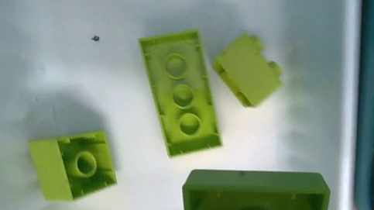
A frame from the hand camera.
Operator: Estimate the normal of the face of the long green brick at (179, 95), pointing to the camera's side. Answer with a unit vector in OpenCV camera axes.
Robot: (-0.03, 0.03, -1.00)
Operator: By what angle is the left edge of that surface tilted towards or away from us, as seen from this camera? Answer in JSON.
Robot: {"direction": "away", "degrees": 3}
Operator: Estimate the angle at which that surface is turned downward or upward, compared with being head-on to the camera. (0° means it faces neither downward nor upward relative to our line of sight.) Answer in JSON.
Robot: {"direction": "none", "degrees": 0}
